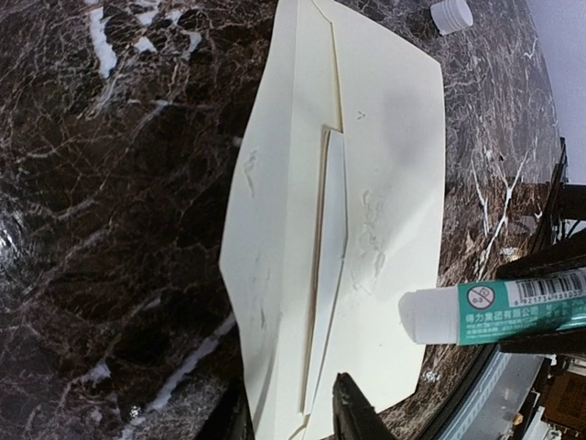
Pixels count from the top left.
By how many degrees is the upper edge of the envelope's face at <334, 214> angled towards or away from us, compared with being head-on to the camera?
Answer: towards us by 4 degrees
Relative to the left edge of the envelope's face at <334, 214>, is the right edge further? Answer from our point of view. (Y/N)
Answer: Y
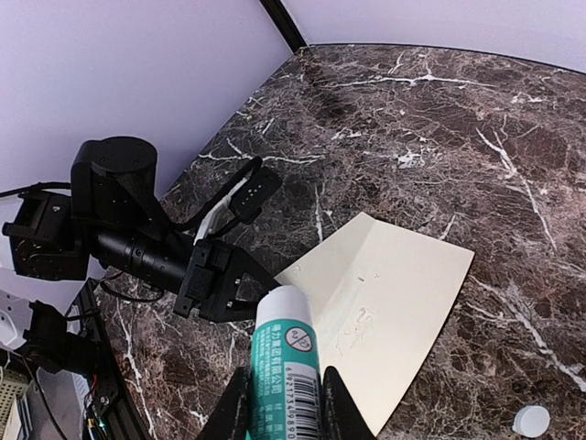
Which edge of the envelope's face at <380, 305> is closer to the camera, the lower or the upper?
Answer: the lower edge
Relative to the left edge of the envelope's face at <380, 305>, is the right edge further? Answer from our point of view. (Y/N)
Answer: N
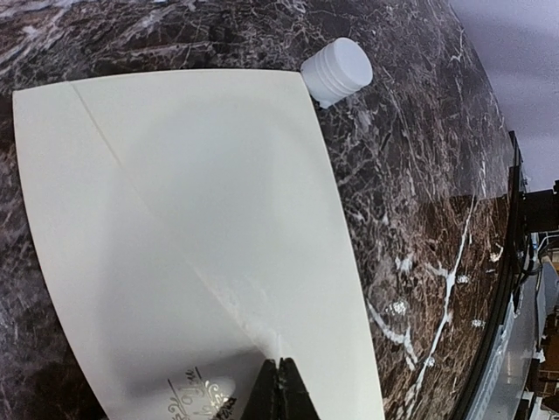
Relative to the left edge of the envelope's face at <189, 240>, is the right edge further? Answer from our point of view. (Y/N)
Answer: Y
